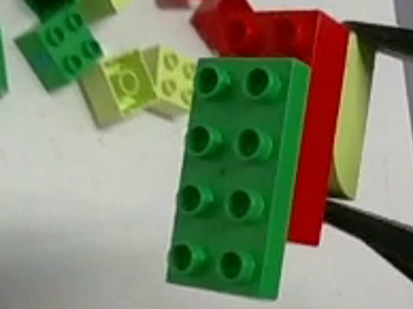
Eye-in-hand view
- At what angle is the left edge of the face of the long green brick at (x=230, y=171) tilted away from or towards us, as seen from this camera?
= 27 deg away
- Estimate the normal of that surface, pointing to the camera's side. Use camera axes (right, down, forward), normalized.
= (-0.47, -0.14, -0.87)
